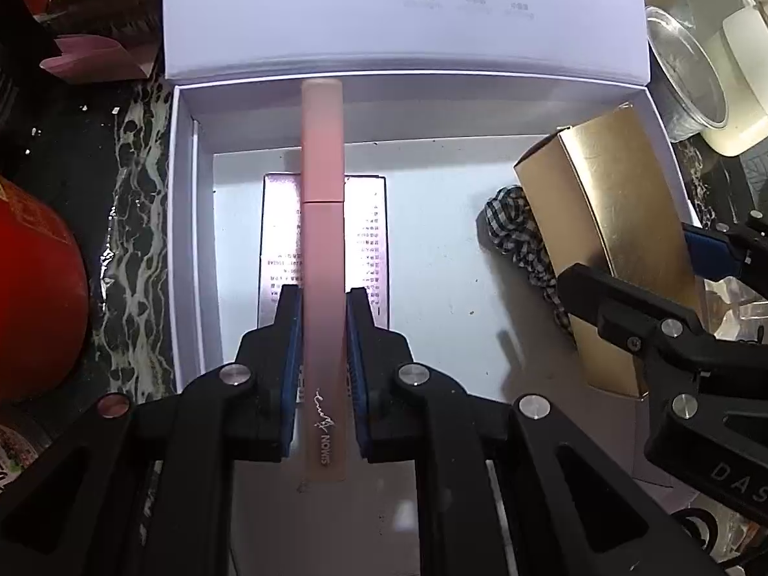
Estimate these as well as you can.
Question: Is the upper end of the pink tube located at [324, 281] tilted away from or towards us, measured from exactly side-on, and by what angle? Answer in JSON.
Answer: {"direction": "towards", "degrees": 7}

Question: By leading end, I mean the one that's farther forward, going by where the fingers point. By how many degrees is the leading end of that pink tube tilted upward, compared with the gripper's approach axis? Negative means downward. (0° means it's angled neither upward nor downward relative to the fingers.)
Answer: 67

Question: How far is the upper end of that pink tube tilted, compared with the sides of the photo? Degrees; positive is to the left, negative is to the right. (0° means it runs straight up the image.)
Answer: 0

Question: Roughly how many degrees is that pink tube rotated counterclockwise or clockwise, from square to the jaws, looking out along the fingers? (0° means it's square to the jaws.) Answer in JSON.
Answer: {"direction": "CCW", "degrees": 1}

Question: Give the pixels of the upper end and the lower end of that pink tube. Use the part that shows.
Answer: [322, 78] and [325, 482]

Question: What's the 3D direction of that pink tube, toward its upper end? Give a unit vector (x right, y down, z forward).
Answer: (-0.01, -0.99, -0.11)

